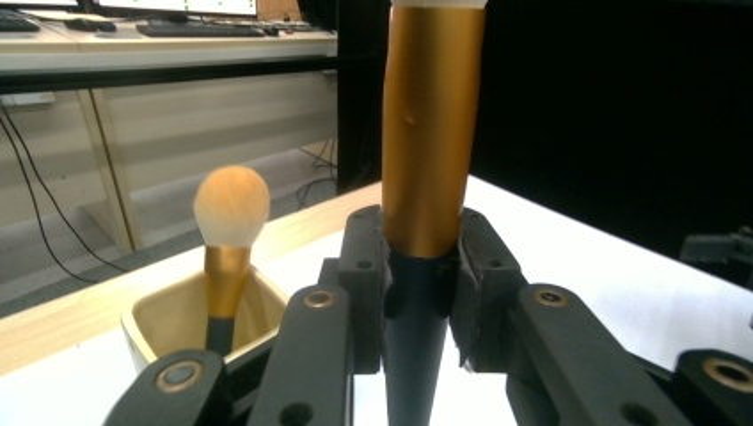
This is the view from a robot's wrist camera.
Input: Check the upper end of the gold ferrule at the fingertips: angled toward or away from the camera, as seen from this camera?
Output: toward the camera
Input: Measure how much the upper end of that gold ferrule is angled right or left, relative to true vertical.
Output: left by 8 degrees
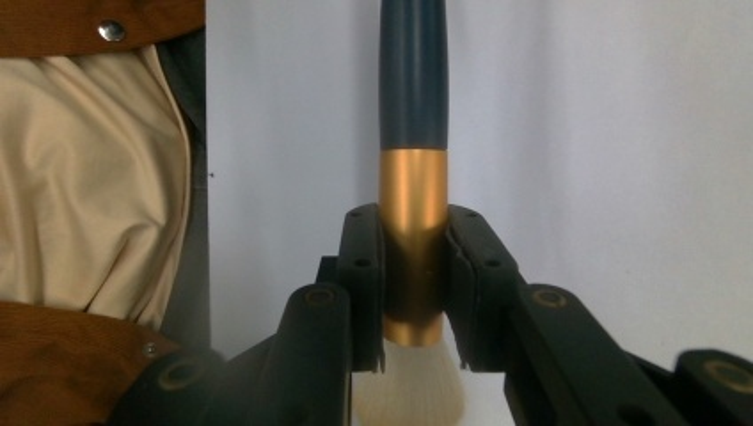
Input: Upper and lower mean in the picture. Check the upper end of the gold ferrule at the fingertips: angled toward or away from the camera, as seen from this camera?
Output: toward the camera
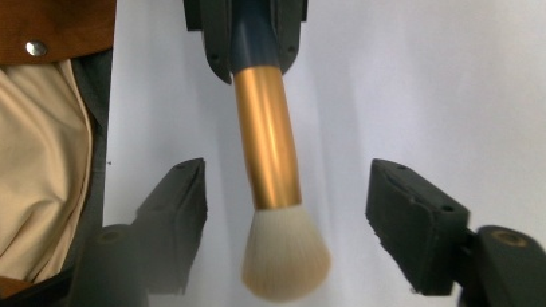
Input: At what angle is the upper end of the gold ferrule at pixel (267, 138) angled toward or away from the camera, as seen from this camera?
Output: away from the camera by 10 degrees
